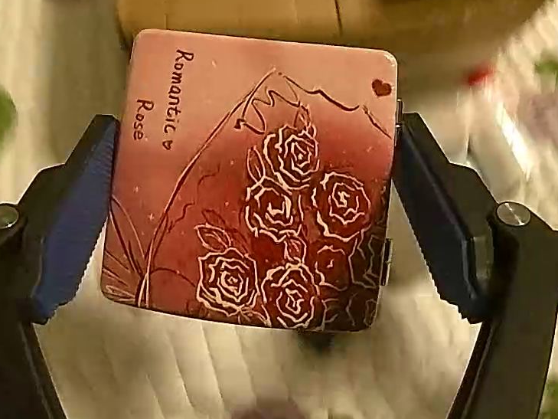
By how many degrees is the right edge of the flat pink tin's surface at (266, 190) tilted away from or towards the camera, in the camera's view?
2 degrees towards the camera
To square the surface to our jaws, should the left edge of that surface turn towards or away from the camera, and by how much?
turn it 4 degrees towards the camera
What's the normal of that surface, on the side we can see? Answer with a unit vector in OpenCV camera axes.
[0.00, 0.01, -1.00]
